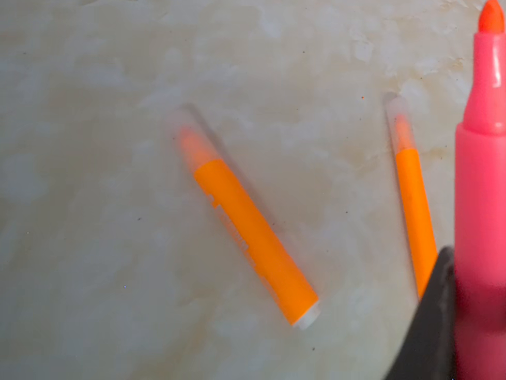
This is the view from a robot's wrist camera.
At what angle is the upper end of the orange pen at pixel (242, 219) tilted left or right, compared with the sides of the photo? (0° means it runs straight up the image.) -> 33 deg left.
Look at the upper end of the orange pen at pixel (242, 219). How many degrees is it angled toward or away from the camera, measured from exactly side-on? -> 18 deg away from the camera.
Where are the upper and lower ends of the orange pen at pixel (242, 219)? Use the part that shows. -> (172, 112) and (311, 323)
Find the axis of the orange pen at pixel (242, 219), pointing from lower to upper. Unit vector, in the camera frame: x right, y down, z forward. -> (-0.53, -0.78, 0.33)
